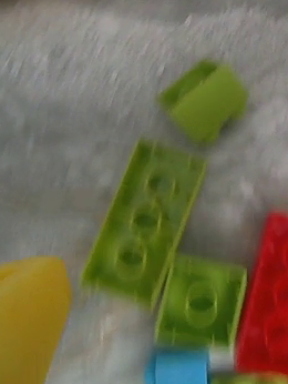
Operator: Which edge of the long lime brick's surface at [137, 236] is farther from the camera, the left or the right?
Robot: The left edge.
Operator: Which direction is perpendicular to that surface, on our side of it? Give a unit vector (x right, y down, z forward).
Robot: [-0.16, -0.02, -0.99]
